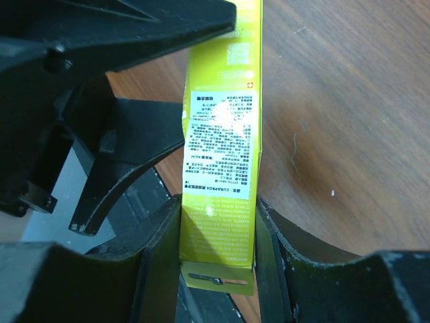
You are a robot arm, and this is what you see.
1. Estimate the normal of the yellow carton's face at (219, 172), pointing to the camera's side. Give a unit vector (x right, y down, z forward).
[-0.16, -0.19, -0.97]
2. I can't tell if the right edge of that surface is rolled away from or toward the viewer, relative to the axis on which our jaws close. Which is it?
toward
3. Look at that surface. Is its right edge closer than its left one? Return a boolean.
true
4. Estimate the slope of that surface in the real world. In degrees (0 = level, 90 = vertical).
21°
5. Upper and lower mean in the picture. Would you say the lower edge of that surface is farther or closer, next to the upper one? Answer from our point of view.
closer
